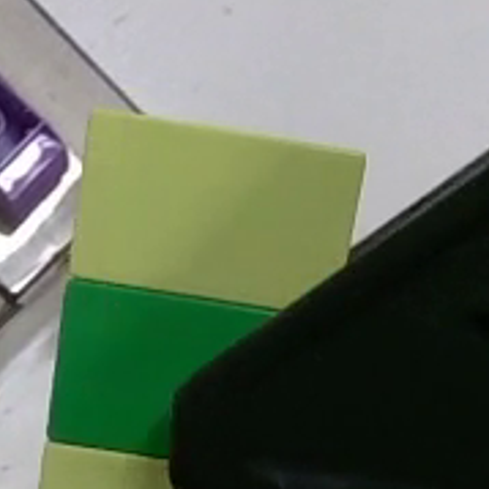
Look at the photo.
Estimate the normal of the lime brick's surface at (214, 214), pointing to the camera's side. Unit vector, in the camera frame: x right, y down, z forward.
[0.07, 0.00, -1.00]
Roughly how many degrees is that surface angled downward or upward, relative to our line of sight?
2 deg up
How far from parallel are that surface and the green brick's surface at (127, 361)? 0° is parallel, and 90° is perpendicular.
4 deg
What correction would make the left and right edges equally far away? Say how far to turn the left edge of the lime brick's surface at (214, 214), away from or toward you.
turn it 2 deg away from me
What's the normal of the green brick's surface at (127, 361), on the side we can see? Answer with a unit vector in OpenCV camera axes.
[0.04, 0.06, -1.00]
